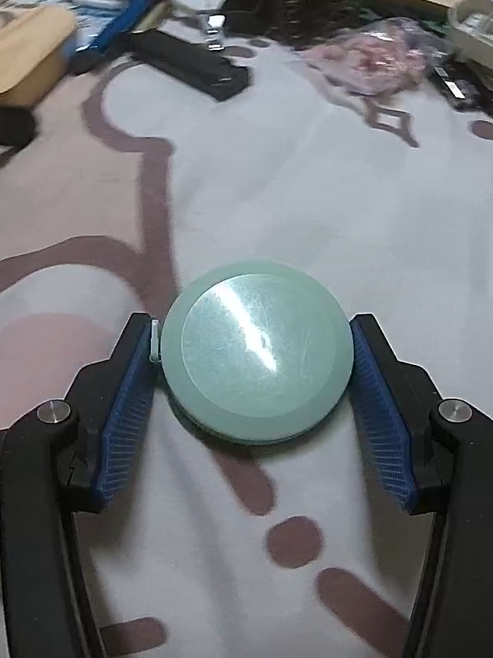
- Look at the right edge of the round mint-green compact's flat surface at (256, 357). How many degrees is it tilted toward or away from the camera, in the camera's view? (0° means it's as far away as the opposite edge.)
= 0 degrees
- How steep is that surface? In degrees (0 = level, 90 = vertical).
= 13 degrees
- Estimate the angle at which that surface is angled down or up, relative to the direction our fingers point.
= 45 degrees up
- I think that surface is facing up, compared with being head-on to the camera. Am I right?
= yes
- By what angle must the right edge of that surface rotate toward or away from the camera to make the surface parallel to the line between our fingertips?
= 0 degrees
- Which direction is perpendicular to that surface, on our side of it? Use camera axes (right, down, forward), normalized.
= [-0.02, -0.27, -0.96]
